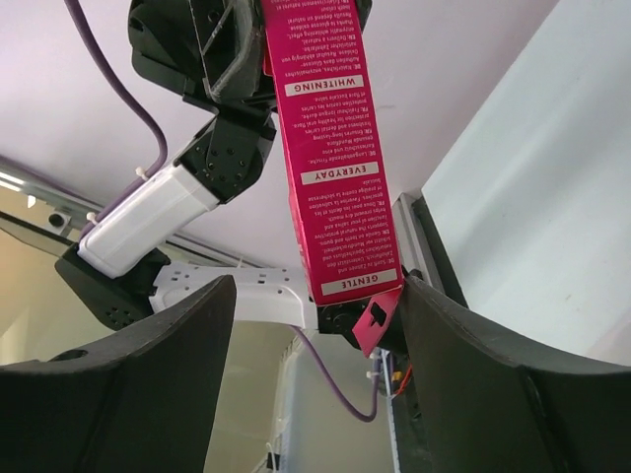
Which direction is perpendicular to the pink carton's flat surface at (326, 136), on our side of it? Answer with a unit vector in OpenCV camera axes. [0.09, -0.01, -1.00]
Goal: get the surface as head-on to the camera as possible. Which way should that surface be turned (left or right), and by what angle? Turn it left by 7°.
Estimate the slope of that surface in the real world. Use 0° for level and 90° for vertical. 82°.
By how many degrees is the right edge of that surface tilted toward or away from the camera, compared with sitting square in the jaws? Away from the camera by 6°.
